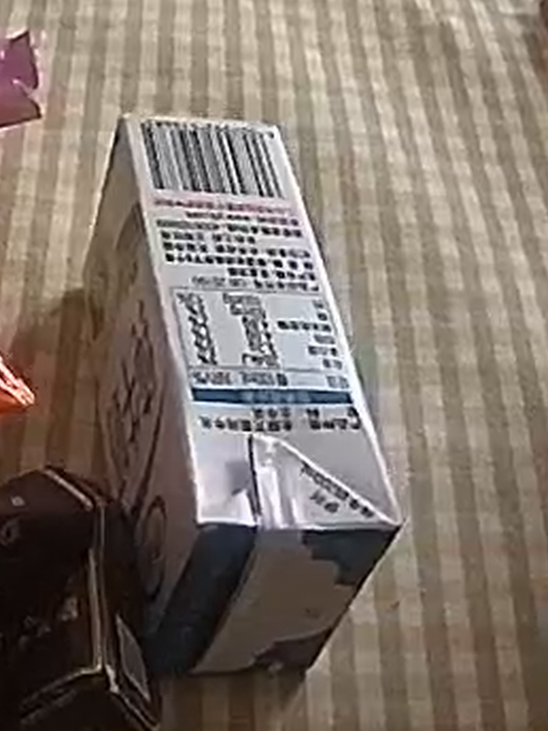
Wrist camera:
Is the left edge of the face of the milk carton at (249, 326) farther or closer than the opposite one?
Closer
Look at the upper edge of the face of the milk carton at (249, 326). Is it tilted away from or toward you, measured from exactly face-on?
Away
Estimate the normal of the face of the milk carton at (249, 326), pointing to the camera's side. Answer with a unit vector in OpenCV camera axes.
(0.28, -0.65, -0.71)
